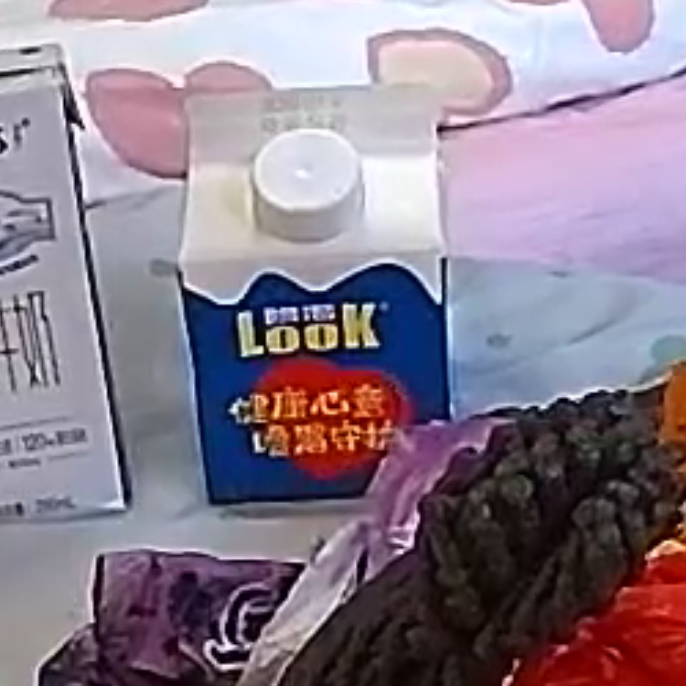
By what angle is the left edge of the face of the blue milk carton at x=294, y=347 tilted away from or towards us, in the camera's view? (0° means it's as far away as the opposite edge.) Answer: Away by 2 degrees.
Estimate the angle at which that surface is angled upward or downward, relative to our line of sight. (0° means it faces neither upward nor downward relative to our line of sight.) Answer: Down by 24 degrees.
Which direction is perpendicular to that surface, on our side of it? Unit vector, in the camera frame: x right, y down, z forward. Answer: x=0.00, y=0.41, z=-0.91
